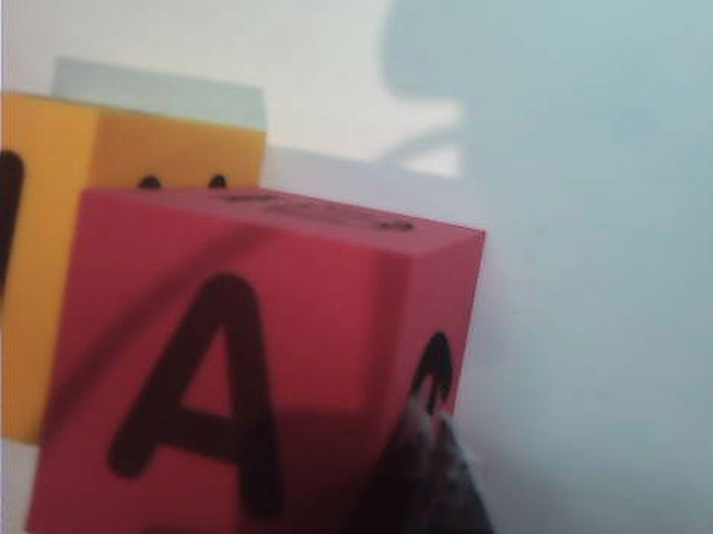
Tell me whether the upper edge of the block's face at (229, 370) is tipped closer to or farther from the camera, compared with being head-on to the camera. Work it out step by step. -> Normal (right, down, forward): x=-0.34, y=0.07, z=-0.94
Result: Closer.
